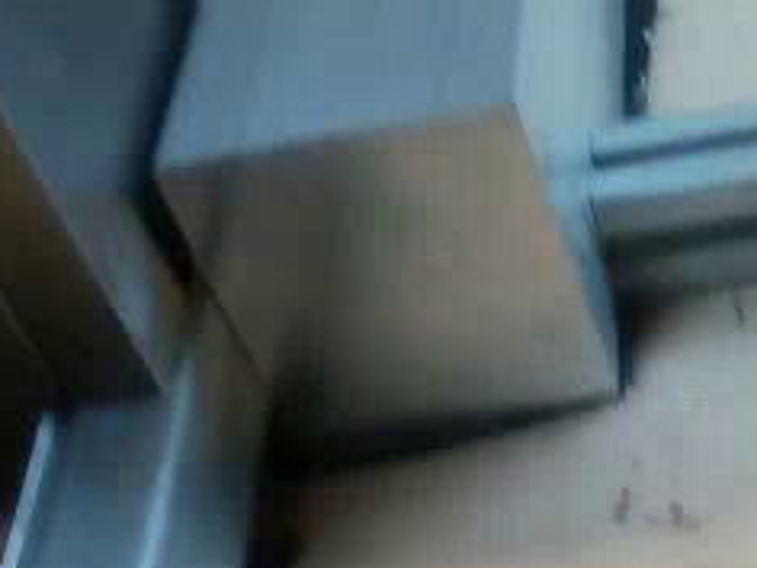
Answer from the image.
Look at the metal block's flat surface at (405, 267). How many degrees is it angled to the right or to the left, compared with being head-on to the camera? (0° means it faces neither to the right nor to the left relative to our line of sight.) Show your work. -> Normal (right, down, forward): [-0.04, 0.60, -0.80]
Result: To the left by 3°.
